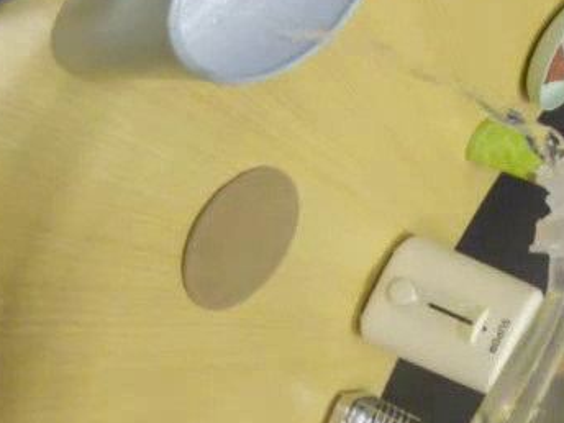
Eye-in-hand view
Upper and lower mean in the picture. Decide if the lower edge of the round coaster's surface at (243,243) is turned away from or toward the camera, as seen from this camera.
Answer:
away from the camera
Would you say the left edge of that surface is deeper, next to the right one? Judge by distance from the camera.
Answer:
no
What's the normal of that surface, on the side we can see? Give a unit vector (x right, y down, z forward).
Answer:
(0.76, 0.32, -0.57)
